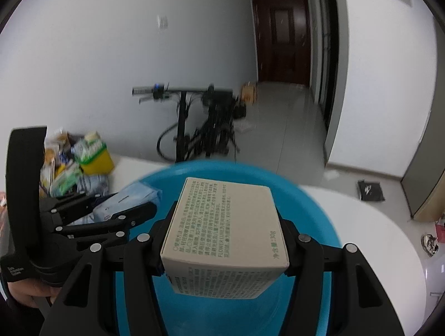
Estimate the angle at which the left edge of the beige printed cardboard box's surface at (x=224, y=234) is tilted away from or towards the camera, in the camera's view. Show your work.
Normal (right, down, forward): [0.12, -0.82, -0.55]
Result: towards by 9°
